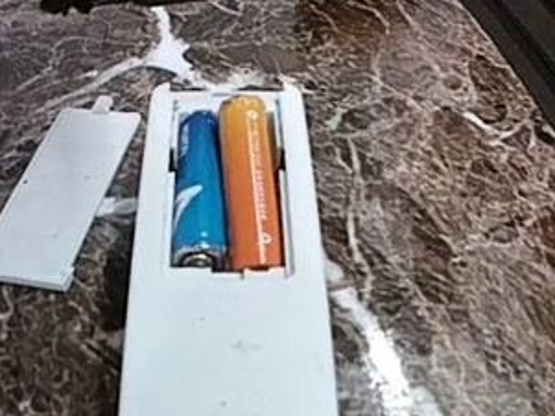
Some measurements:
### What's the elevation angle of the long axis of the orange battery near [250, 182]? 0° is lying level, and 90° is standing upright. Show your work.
Ends: upper [241, 96]; lower [259, 269]
Axis, lower to upper (right, down, forward): (-0.09, -0.81, 0.58)
Up: (0.06, -0.69, -0.72)
Result: 7 degrees

